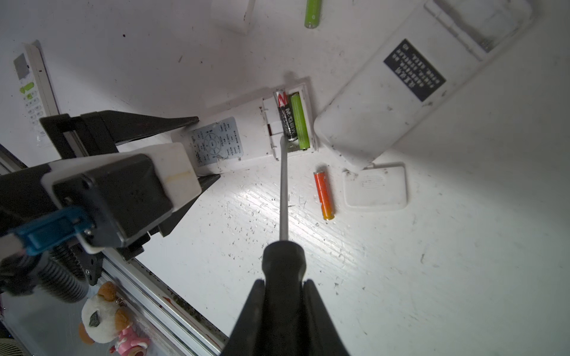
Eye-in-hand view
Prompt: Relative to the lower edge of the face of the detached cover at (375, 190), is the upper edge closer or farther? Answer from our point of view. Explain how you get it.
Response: Normal (right, down, forward): [-0.33, 0.20, -0.92]
Result: Closer

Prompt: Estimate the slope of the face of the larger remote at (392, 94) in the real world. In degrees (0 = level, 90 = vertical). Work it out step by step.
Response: Normal (right, down, forward): [-0.34, 0.22, -0.91]
Up: [-0.35, 0.21, -0.92]
Result: 1°

